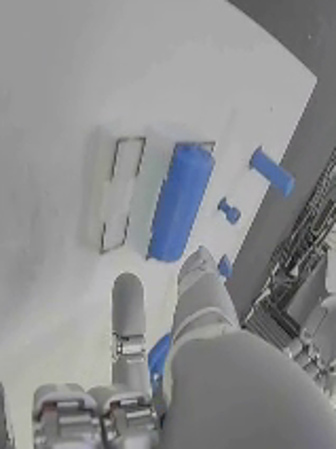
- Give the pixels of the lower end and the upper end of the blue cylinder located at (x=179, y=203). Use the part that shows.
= (x=160, y=260) and (x=198, y=145)
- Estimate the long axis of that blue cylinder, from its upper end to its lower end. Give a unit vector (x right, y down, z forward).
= x=-0.31, y=0.80, z=0.51
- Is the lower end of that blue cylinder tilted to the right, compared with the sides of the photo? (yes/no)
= no
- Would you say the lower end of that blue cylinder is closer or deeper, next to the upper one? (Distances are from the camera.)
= deeper
